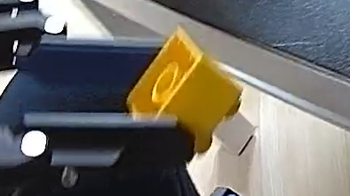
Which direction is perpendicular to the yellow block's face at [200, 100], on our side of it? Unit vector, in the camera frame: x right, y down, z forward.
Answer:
x=0.18, y=0.32, z=-0.93
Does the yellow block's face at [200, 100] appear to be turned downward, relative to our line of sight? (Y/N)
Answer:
Y
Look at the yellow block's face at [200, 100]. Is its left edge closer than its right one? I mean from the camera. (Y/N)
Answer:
Y
